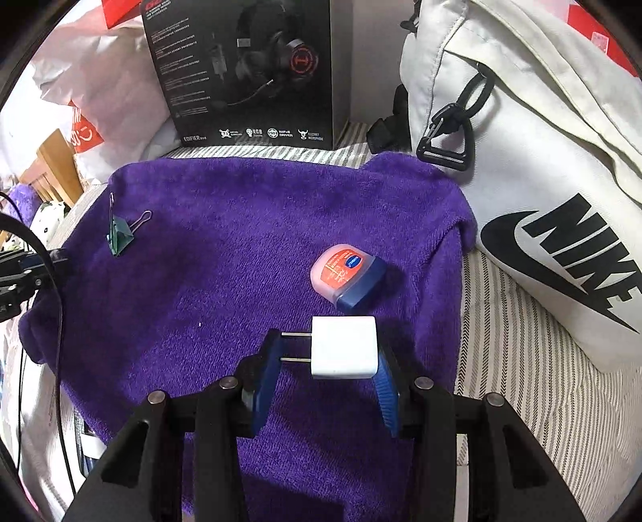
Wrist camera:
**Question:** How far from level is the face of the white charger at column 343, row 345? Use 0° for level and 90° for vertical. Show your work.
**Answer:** Normal (right, down, forward): (-0.08, -0.54, -0.84)
Up: (-0.05, -0.56, -0.83)
Result: 2 deg

